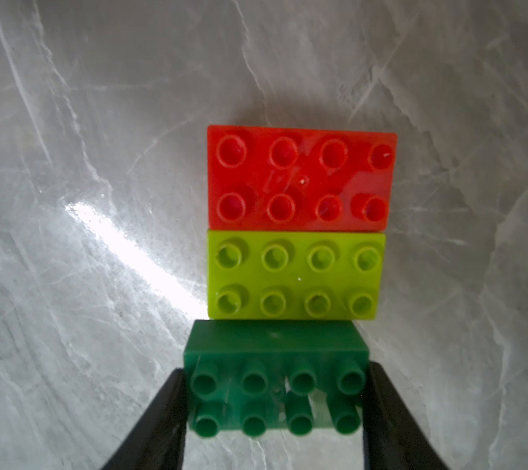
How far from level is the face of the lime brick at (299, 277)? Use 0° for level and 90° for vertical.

1°

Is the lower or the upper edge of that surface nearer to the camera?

upper

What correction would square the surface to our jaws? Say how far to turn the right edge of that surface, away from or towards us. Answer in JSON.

{"turn": "towards", "degrees": 2}

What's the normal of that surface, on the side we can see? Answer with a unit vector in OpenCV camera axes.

(0.06, 0.21, -0.98)

